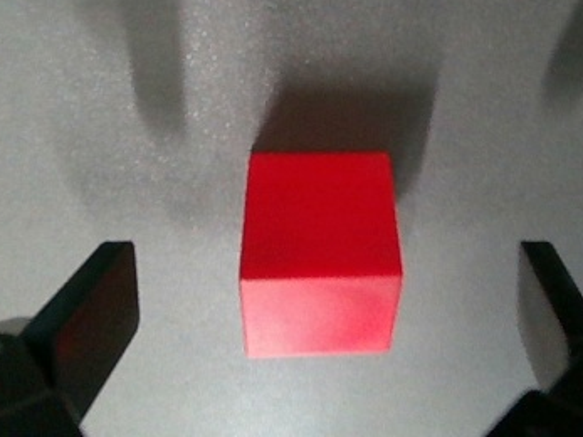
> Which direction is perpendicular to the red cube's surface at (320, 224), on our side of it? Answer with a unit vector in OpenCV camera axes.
(0.00, -0.62, -0.79)
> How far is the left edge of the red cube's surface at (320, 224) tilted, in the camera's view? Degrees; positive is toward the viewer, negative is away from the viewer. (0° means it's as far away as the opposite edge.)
2
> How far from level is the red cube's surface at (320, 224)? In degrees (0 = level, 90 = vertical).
88 degrees.
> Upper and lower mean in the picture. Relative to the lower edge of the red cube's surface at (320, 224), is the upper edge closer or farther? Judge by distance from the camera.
Farther.
